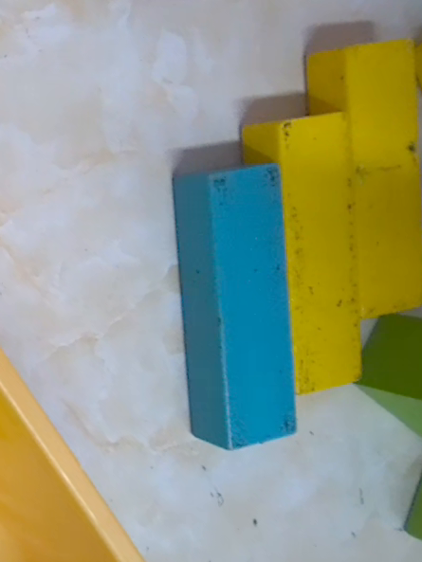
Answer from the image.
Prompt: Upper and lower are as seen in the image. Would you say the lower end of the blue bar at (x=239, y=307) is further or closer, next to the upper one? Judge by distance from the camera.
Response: Further.

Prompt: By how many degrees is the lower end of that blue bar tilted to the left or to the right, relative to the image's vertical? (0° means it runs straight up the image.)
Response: Right by 5 degrees.

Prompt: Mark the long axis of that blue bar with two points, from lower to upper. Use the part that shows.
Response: (x=252, y=451) and (x=227, y=169)

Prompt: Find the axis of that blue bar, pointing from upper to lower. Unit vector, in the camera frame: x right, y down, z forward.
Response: x=0.06, y=0.98, z=0.19

